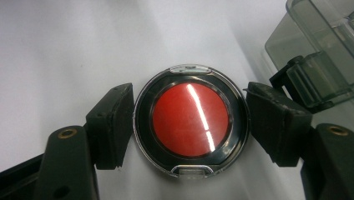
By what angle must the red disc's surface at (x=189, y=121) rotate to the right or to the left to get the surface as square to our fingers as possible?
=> 0 degrees
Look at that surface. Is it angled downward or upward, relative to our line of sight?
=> up
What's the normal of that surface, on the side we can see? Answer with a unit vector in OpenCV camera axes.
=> (0.00, -0.32, -0.95)
